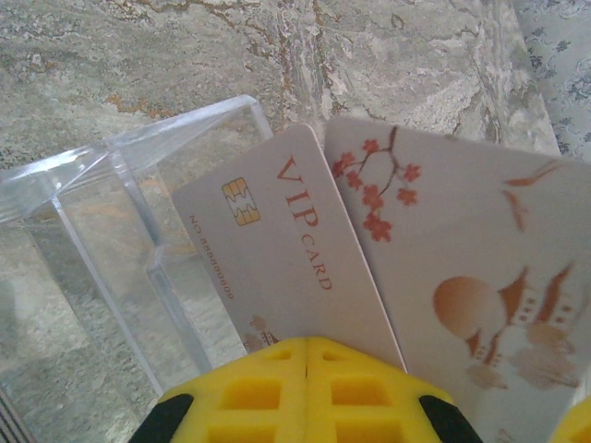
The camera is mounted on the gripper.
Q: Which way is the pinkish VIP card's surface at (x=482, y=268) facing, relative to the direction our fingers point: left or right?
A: left
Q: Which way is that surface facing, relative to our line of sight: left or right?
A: left
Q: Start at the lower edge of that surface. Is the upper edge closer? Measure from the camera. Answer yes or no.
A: yes
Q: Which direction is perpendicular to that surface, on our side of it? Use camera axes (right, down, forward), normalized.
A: x=-0.56, y=0.25, z=-0.79
